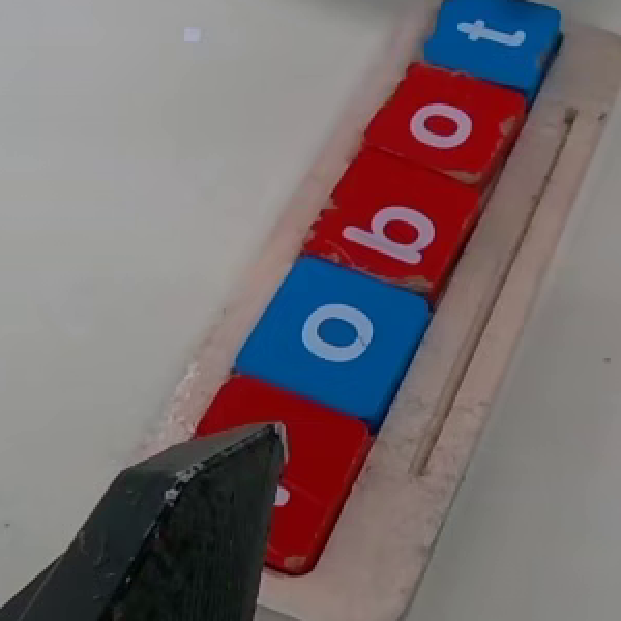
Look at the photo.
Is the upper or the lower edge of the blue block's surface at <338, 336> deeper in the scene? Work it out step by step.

Normal (right, down, forward): [-0.11, -0.53, -0.84]
Result: upper

